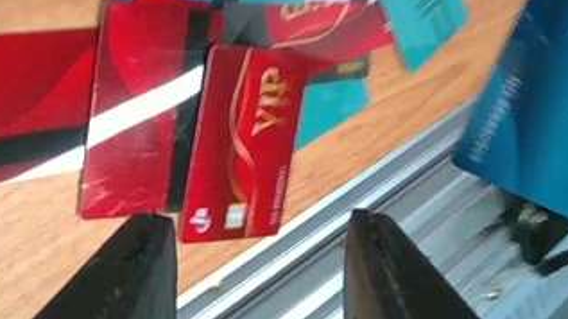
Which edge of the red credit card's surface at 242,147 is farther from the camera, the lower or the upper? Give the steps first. Normal (right, down, forward): (0.59, 0.29, -0.76)
Result: lower
